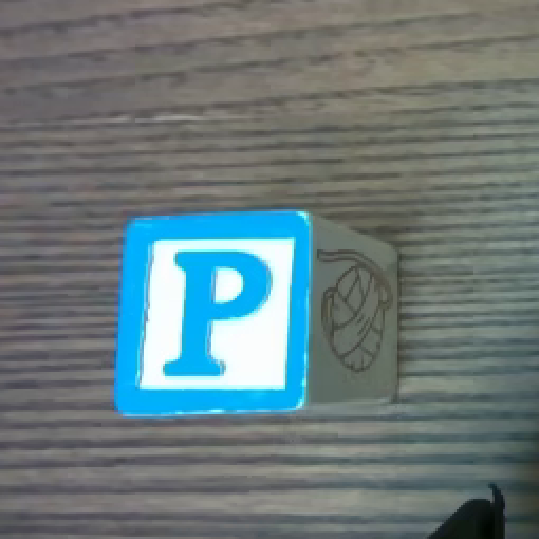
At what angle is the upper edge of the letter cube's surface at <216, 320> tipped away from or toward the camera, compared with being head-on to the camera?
6 degrees away
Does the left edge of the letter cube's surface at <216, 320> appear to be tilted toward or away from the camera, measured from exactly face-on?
away
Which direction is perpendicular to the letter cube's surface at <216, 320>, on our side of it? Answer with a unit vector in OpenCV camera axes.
[-0.51, -0.16, -0.85]
